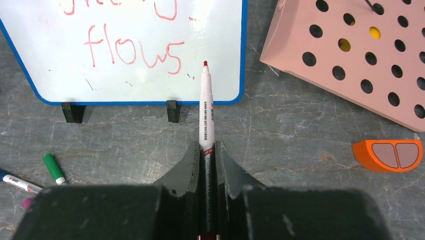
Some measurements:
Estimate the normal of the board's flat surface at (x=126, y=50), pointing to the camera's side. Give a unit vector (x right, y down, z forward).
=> x=-0.06, y=0.53, z=-0.85
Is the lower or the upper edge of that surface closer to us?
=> Upper.
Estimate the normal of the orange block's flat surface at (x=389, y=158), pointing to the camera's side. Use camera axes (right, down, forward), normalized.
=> x=-0.06, y=-0.27, z=-0.96
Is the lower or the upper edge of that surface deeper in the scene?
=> Upper.
